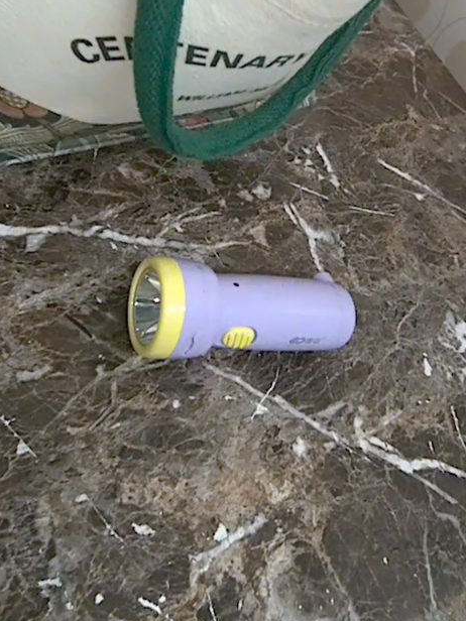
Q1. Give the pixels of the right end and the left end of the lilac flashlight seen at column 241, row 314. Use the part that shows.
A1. column 354, row 318 and column 127, row 310

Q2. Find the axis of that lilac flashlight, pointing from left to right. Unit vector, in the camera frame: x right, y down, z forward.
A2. x=0.84, y=0.03, z=0.54

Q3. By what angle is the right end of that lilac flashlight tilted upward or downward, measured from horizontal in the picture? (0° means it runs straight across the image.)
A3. 2 degrees down

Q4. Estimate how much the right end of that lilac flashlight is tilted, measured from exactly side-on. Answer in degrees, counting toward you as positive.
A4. -35

